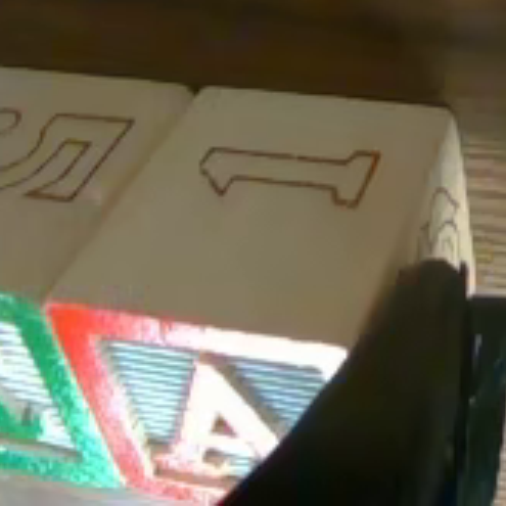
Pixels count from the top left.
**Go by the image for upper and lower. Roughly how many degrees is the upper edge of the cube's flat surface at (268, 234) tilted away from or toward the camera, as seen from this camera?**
away by 39°

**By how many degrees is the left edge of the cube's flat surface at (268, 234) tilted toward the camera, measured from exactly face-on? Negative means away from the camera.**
-16

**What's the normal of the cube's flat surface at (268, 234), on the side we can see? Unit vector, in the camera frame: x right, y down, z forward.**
(-0.23, -0.60, -0.77)

